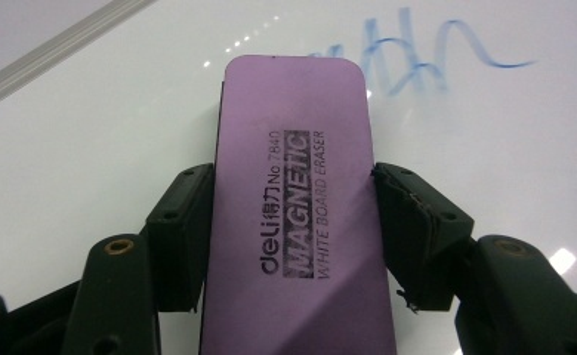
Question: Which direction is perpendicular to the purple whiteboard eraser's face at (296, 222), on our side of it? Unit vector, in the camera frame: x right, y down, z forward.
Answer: (0.09, -0.38, -0.92)

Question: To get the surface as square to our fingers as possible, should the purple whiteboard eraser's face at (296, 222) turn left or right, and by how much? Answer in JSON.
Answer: {"turn": "left", "degrees": 1}

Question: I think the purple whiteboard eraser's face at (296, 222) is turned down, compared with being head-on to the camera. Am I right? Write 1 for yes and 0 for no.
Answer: 0

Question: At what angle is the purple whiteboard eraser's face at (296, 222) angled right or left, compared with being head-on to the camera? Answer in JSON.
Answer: {"direction": "right", "degrees": 7}

